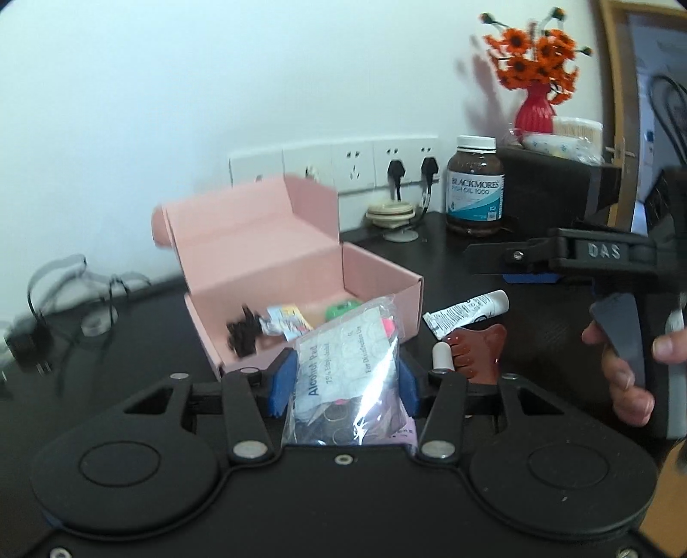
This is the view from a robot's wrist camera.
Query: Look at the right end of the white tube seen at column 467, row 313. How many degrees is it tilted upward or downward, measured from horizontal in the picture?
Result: Upward by 21 deg
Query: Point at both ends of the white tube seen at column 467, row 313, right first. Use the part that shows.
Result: column 507, row 297 and column 426, row 327
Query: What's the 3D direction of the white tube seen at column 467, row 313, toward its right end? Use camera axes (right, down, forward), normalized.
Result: x=0.95, y=-0.32, z=-0.07
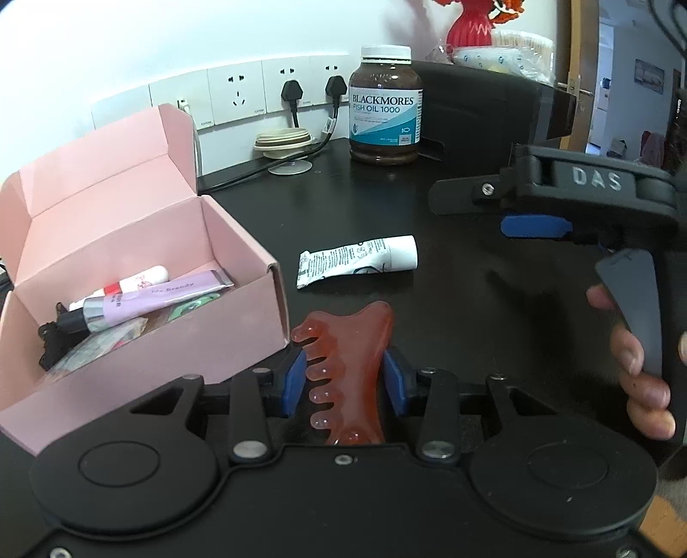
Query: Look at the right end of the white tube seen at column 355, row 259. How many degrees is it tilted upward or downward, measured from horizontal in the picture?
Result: Upward by 9 deg
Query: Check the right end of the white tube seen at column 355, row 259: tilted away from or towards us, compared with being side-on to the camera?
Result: Towards us
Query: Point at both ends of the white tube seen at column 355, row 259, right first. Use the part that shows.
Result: column 417, row 249 and column 293, row 269
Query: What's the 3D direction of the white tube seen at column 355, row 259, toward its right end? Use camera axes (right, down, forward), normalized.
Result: x=0.97, y=-0.14, z=-0.20
